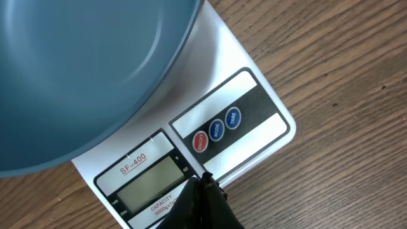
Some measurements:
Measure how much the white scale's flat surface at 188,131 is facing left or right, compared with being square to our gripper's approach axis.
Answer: Left by 3 degrees.
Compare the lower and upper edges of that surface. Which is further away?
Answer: The lower edge.
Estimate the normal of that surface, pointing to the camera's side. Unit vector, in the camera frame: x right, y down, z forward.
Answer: [-0.05, 0.09, -0.99]
